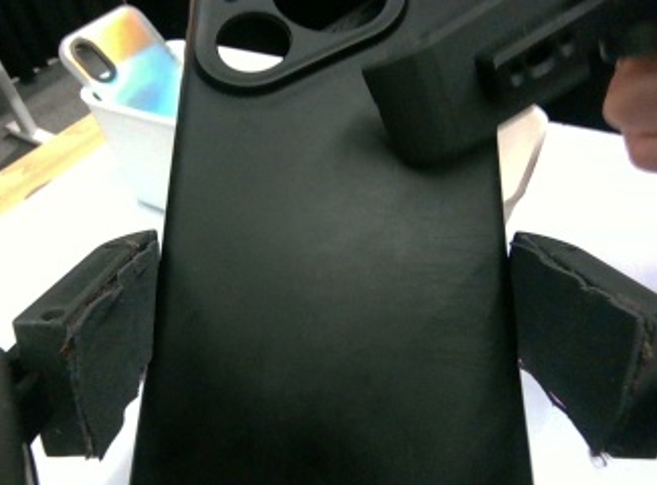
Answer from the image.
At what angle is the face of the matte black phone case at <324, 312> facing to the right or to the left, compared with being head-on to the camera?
5° right
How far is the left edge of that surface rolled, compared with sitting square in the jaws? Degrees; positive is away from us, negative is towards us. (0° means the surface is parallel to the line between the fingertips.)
0
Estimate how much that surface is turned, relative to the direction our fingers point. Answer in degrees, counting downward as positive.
-34
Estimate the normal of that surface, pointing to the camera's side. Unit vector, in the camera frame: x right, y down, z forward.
[0.09, -0.28, -0.96]
